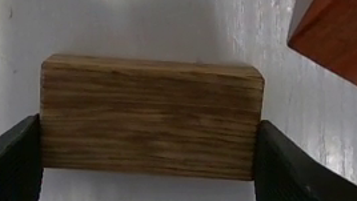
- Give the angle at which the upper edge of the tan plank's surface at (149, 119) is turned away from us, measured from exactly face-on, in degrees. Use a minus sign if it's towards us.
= -16
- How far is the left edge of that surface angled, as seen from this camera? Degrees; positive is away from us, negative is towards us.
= 3
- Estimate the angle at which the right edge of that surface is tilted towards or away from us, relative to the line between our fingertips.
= 0°.
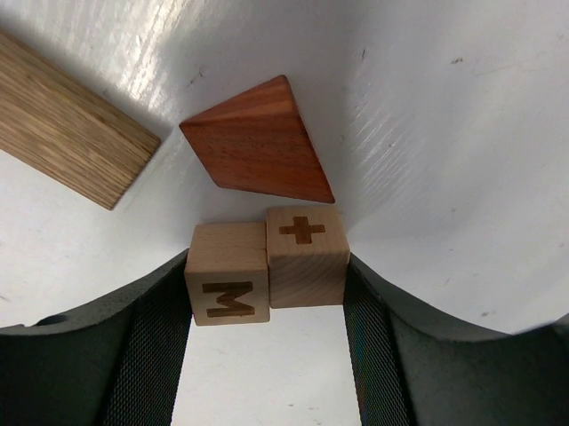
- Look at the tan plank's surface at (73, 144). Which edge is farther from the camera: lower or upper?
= Lower.
